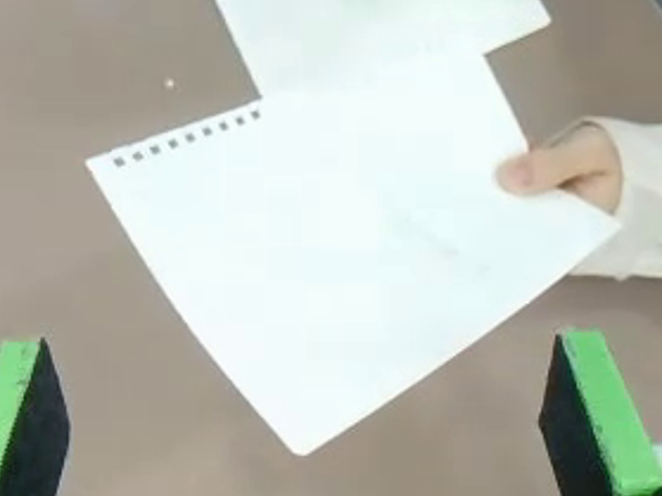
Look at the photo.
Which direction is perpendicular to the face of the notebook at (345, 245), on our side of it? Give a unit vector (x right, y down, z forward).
x=-0.06, y=-0.20, z=-0.98
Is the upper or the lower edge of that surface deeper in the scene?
Upper
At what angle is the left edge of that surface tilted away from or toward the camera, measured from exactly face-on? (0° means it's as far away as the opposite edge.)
Away by 2 degrees
